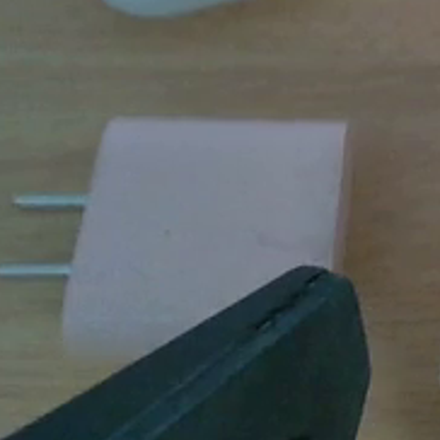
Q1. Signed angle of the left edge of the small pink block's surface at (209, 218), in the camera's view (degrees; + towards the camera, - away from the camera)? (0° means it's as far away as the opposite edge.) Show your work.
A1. Normal (right, down, forward): (-0.19, -0.27, -0.95)
Result: -12

